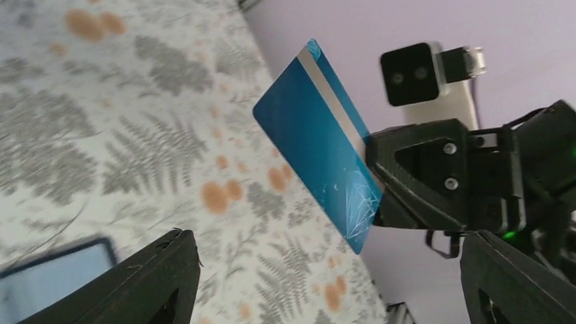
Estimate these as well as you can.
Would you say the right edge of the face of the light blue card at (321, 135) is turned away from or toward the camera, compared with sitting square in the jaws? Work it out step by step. Normal (right, down, forward): x=0.60, y=-0.03, z=-0.80
Line between the fingertips: x=0.99, y=-0.01, z=-0.12
Result: away from the camera
